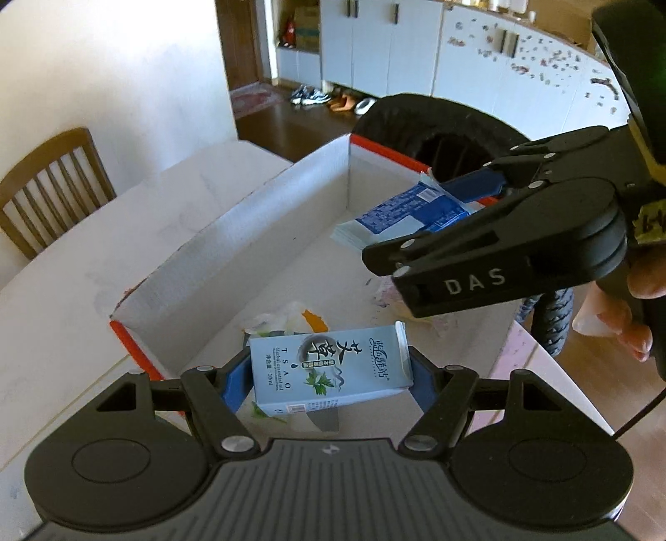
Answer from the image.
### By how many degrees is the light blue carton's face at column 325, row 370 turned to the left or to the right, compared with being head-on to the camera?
0 deg

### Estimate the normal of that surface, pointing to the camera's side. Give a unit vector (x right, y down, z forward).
(0.02, -0.41, -0.91)

